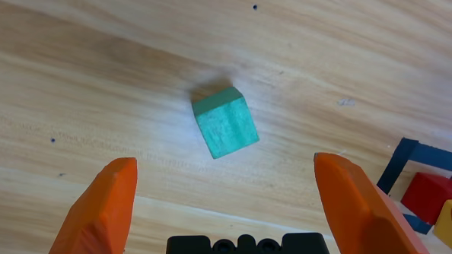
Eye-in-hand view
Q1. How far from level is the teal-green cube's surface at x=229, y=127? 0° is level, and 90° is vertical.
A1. 1°

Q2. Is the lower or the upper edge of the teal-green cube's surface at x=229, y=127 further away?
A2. Lower

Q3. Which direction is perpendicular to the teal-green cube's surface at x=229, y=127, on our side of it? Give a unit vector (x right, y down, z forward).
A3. [0.15, 0.30, -0.94]

